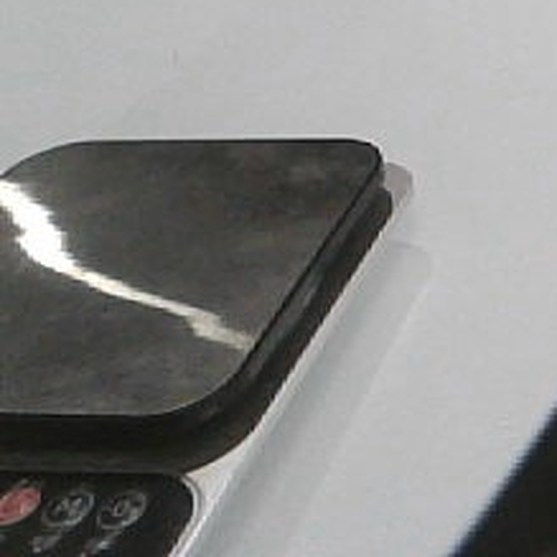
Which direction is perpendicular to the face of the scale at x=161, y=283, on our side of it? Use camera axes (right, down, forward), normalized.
(-0.22, -0.81, -0.54)
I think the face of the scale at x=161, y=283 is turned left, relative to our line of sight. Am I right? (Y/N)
Y
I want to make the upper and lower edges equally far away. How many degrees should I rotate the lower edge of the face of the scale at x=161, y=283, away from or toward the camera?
Turn it 57 degrees away from the camera
